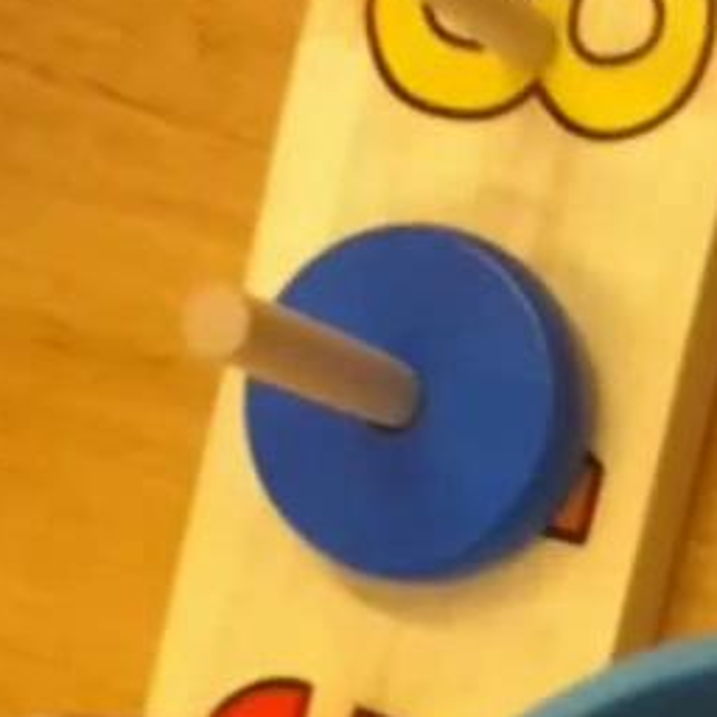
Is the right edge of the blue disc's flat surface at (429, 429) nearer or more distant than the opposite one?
nearer
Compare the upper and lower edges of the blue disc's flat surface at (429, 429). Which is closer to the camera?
lower
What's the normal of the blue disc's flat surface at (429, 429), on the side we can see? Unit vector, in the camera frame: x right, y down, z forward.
(-0.47, -0.17, -0.87)
